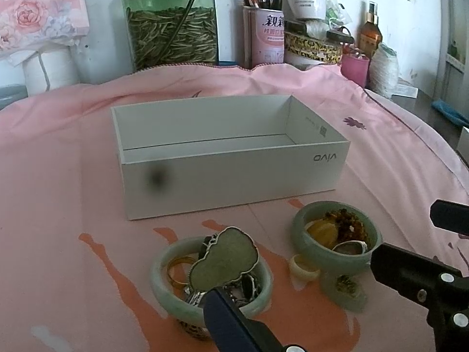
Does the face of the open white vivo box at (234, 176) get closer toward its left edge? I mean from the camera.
Yes
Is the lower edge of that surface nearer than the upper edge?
No
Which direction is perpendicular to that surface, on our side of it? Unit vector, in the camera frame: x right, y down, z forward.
[0.38, 0.56, -0.73]
